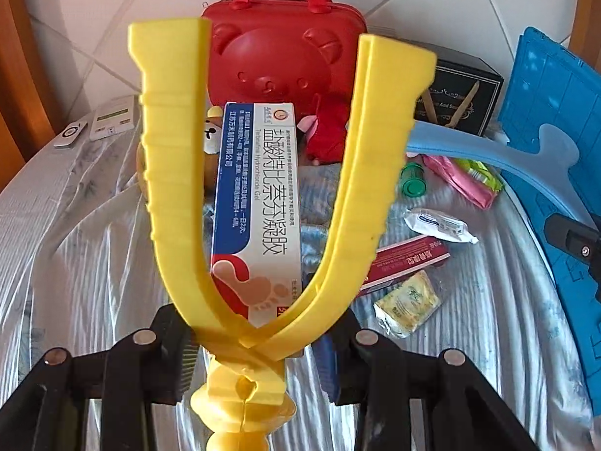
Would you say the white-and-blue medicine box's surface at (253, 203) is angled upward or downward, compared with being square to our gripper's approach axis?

upward

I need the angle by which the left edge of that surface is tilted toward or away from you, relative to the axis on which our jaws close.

4° away from me

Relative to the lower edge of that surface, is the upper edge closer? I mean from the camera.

no

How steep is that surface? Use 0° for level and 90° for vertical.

16°

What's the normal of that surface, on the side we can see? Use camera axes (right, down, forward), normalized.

x=0.10, y=-0.38, z=-0.92

